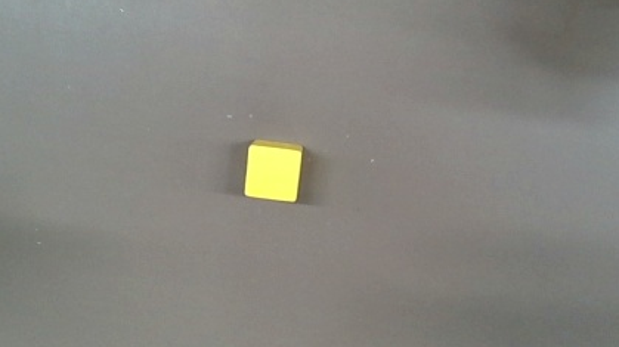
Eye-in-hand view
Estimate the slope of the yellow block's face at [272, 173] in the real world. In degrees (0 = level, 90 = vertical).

1°

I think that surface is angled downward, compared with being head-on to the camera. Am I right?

Yes

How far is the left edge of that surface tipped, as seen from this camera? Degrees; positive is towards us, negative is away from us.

-5

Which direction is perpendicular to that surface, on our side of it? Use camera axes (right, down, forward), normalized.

[-0.03, 0.15, -0.99]

